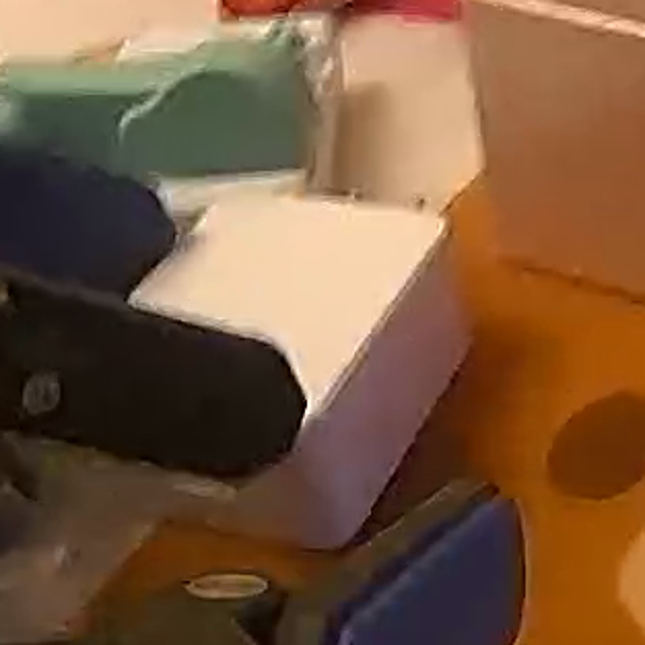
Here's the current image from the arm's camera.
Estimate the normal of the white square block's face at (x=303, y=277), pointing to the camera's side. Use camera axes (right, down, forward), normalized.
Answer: [-0.20, -0.79, -0.58]
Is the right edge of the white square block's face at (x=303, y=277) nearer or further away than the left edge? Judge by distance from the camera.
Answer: nearer
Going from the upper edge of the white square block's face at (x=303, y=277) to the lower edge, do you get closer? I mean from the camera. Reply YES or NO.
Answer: YES
